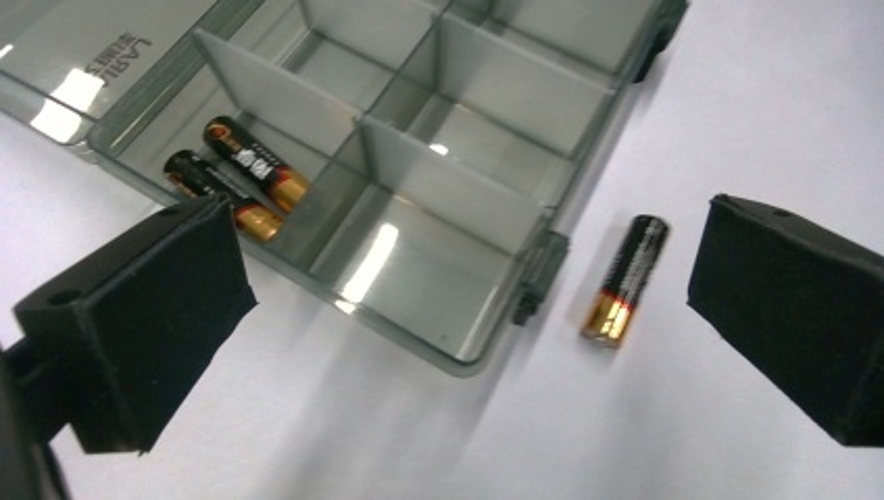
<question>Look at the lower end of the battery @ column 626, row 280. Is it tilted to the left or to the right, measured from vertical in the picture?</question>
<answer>left</answer>
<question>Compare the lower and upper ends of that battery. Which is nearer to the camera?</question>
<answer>lower</answer>
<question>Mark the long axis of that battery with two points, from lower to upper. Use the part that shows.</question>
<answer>column 598, row 341 and column 654, row 216</answer>
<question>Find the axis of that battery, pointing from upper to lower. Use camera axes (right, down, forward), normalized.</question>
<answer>x=-0.49, y=0.82, z=-0.28</answer>
